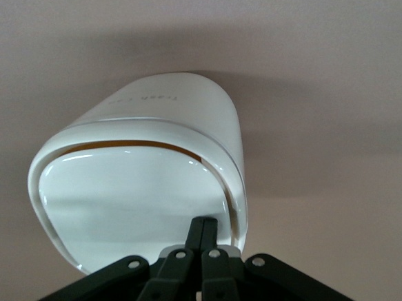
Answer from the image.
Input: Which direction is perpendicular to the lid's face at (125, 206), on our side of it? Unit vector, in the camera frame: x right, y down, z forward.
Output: (-0.13, 0.51, -0.85)
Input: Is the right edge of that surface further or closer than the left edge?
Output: closer
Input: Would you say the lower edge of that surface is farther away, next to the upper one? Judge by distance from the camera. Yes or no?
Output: yes
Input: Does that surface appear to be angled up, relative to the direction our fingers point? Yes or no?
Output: no
